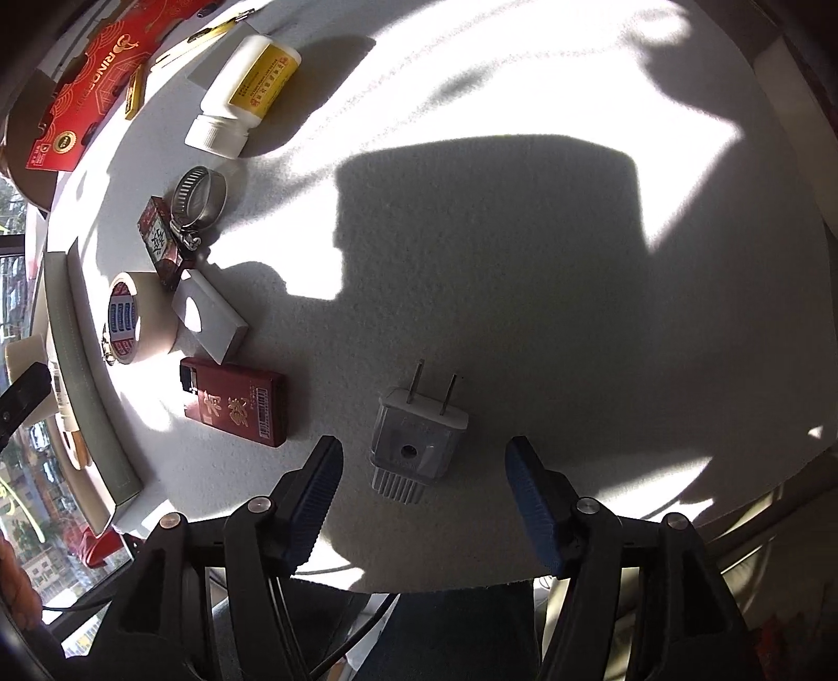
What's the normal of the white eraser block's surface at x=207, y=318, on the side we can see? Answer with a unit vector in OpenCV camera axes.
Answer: (-0.15, 0.13, -0.98)
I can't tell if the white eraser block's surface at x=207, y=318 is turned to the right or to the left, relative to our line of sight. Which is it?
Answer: Left.
